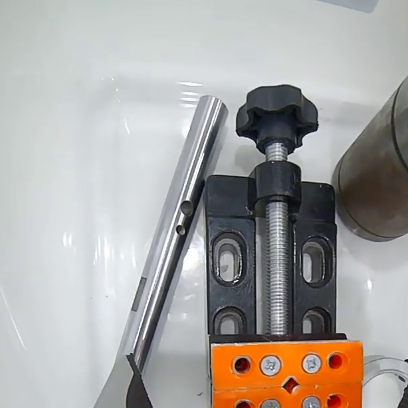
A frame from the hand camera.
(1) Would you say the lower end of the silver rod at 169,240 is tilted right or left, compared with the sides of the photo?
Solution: left
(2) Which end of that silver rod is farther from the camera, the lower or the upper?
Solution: upper
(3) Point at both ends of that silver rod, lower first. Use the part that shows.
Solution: 128,368 and 216,97
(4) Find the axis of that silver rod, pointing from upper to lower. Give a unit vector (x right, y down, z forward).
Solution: (-0.34, 0.90, -0.26)
